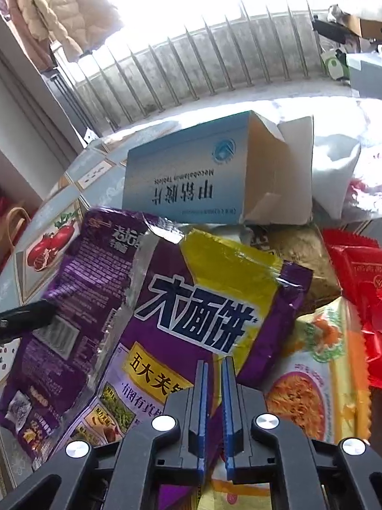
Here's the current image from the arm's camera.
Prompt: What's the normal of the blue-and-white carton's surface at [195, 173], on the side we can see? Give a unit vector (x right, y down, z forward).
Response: (-0.71, -0.04, -0.71)

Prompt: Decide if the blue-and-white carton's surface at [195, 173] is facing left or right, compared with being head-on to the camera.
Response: Left

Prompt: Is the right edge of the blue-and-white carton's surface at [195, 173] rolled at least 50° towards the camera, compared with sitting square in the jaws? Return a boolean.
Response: False

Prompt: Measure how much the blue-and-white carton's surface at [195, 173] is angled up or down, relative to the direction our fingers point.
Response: 9° up

